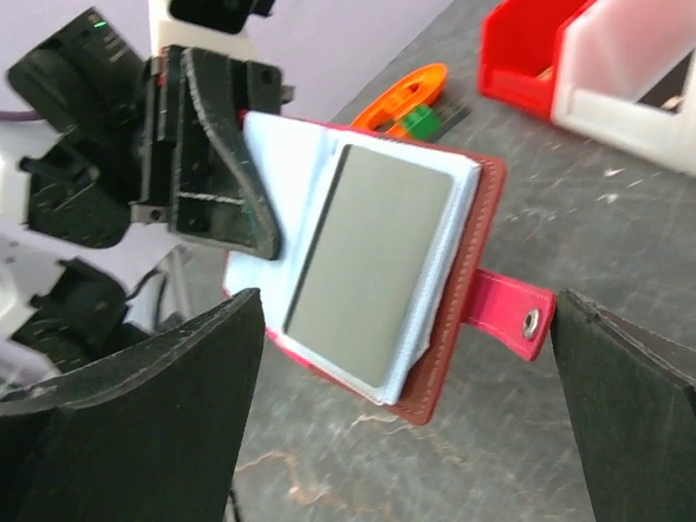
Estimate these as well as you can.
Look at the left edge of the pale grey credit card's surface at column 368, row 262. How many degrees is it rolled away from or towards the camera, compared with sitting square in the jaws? 31° away
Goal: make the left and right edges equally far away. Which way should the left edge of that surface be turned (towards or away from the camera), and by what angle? turn it 36° towards the camera
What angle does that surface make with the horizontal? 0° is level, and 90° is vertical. 34°
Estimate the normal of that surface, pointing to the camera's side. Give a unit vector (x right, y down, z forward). (-0.62, -0.08, -0.78)
